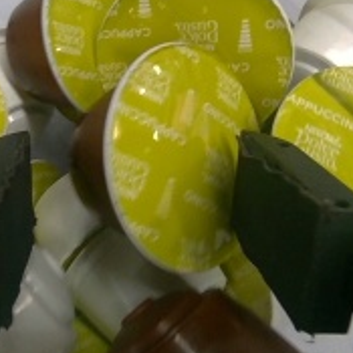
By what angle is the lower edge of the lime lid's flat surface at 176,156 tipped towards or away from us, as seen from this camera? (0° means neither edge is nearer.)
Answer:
Towards us by 4°.
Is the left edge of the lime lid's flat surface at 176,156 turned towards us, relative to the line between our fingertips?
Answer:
Yep.
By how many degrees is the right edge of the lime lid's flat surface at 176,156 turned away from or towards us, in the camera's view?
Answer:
Away from us by 33°.
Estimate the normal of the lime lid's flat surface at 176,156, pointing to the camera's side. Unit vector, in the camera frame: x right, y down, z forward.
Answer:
(0.55, -0.02, -0.84)
